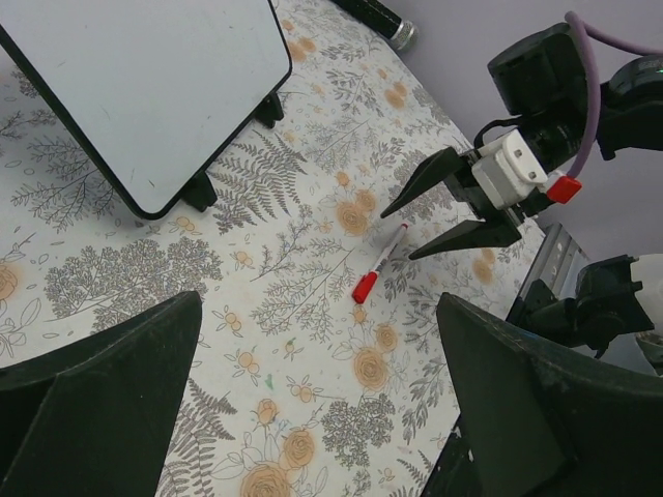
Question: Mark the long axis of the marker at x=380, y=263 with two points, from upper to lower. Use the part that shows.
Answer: x=406, y=224 and x=355, y=301

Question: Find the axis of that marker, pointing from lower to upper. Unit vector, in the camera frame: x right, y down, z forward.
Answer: [0.45, -0.52, 0.73]

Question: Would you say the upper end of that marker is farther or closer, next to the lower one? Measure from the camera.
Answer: farther

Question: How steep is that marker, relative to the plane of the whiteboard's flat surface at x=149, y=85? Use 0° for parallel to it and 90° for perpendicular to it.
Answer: 4°

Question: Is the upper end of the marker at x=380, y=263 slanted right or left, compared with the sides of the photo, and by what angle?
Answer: right by 34°

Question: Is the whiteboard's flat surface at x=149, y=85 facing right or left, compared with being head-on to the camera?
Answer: right

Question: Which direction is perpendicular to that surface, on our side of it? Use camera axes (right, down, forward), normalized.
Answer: [0.90, 0.02, -0.44]

